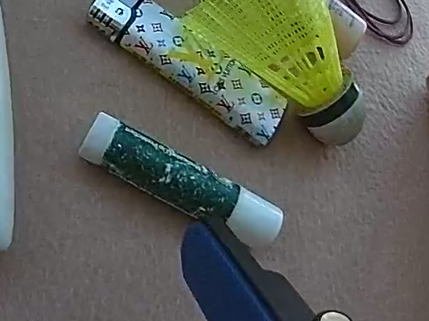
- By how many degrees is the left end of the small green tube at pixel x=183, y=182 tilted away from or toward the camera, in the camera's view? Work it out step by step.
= Ends: left x=88, y=131; right x=277, y=233
Axis, right to left (right, down, forward): (-0.86, -0.46, -0.24)
Result: 12 degrees toward the camera
